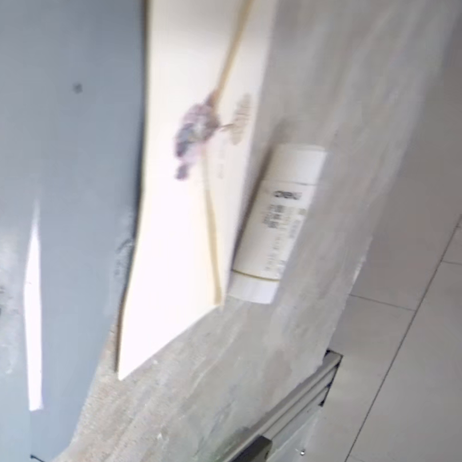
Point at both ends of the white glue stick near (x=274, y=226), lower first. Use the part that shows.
(x=245, y=300) and (x=306, y=144)
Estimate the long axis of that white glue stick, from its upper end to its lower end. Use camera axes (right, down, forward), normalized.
x=-0.25, y=0.96, z=0.09
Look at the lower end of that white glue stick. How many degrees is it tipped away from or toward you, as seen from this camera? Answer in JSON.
{"direction": "away", "degrees": 4}
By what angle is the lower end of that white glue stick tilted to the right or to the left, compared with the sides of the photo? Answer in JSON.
{"direction": "left", "degrees": 21}
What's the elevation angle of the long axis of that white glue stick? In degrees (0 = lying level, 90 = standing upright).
0°
